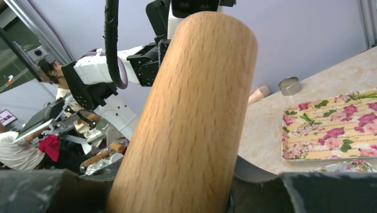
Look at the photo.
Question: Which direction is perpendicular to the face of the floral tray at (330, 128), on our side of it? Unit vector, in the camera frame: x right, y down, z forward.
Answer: x=-0.52, y=-0.76, z=-0.38

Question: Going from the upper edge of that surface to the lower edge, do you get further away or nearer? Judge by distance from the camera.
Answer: Nearer.

